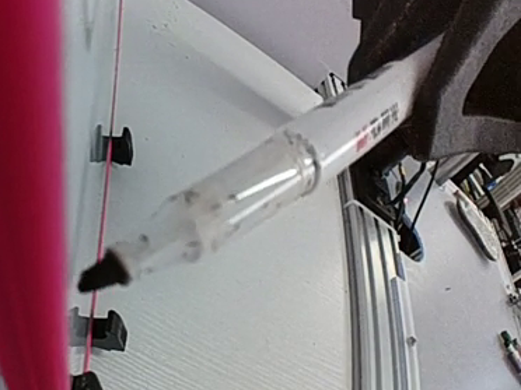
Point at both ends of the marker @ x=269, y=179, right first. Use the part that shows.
x=446, y=48 and x=81, y=293
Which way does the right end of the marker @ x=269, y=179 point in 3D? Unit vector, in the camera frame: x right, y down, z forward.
[0.67, -0.44, 0.59]
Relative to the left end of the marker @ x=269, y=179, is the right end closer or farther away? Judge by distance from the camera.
Farther away.
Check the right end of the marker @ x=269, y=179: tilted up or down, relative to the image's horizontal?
Up.
